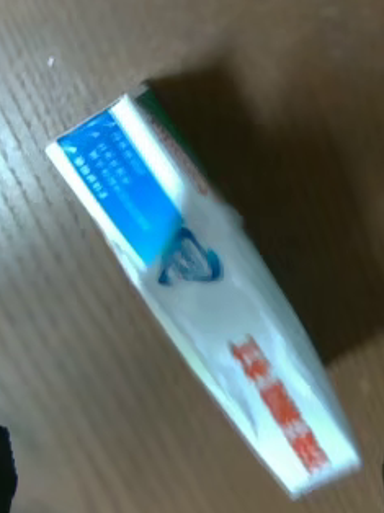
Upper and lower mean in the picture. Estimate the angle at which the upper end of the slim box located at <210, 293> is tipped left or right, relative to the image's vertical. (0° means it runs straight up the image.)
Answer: 33 deg left
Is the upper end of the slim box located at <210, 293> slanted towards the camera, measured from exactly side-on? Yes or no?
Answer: yes
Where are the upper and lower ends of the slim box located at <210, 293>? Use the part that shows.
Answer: <93, 114> and <334, 482>
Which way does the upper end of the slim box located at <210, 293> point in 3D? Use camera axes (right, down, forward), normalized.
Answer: x=-0.52, y=-0.80, z=-0.31
